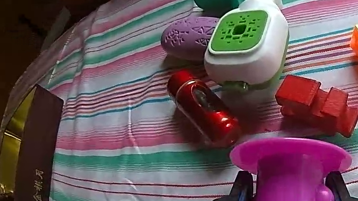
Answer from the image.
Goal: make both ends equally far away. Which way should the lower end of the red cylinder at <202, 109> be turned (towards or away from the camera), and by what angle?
Turn it away from the camera by 35°
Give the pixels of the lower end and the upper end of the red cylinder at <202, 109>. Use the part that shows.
<233, 144> and <172, 74>
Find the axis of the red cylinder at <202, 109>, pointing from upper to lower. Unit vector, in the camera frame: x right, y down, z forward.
x=0.49, y=0.61, z=-0.63
